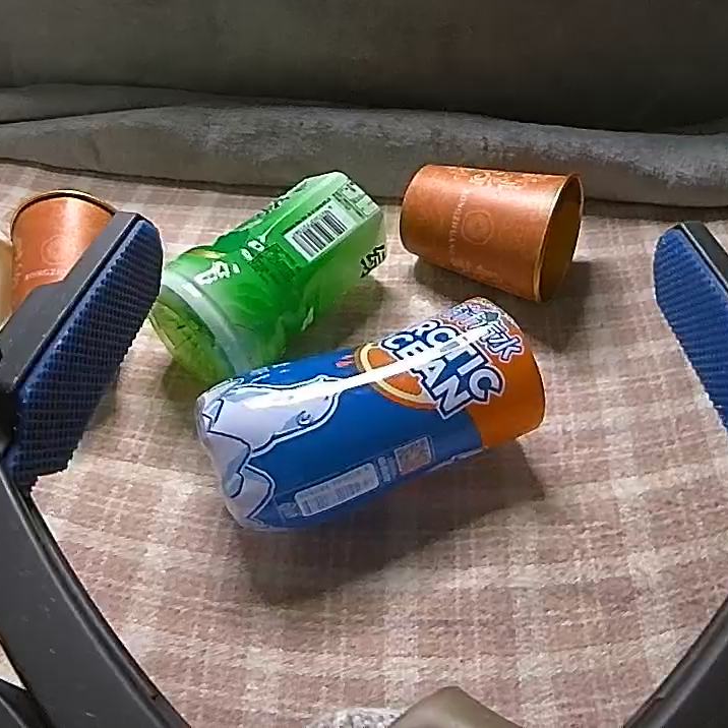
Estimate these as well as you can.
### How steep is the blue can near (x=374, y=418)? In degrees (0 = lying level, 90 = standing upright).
0 deg

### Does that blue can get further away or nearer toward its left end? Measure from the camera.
nearer

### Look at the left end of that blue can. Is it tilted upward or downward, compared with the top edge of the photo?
downward

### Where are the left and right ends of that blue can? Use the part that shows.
(x=214, y=477) and (x=529, y=343)

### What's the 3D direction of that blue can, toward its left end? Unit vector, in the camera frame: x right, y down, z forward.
[-0.89, 0.38, -0.25]

